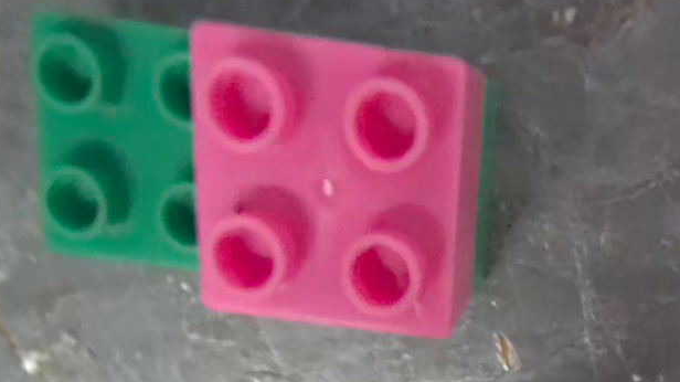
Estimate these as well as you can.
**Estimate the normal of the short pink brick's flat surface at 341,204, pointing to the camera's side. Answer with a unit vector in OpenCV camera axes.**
(-0.32, 0.09, -0.94)

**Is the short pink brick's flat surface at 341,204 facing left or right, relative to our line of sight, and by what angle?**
Left by 19 degrees

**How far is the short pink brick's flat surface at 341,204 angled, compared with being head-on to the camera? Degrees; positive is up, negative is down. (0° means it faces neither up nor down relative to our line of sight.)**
-6

